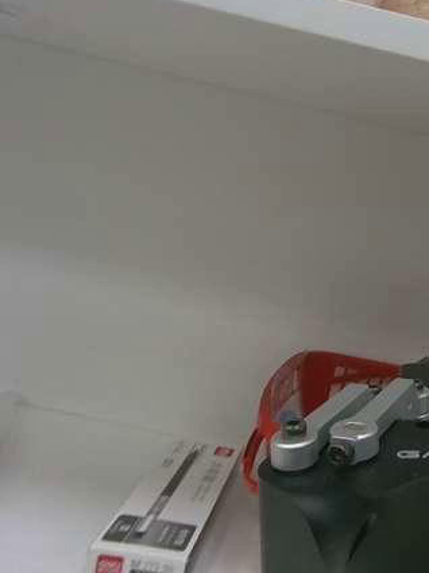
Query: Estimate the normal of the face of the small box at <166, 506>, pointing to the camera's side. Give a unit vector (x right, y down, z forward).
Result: (0.17, -0.96, -0.23)
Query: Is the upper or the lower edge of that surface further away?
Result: The upper edge
